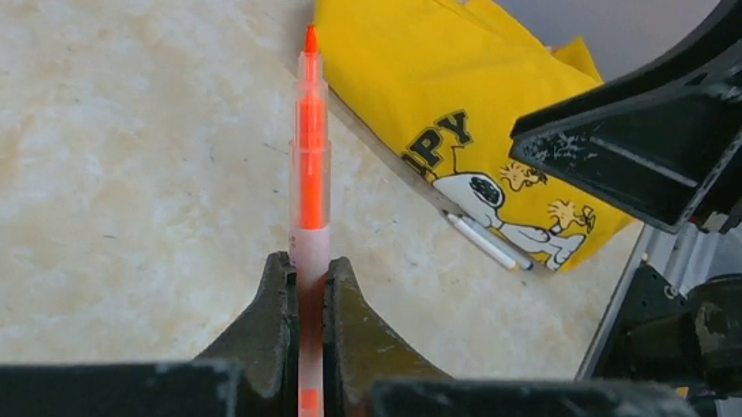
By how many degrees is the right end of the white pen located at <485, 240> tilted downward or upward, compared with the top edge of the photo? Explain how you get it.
Ends: right <529, 272>; left <444, 210>
Result: 36° downward

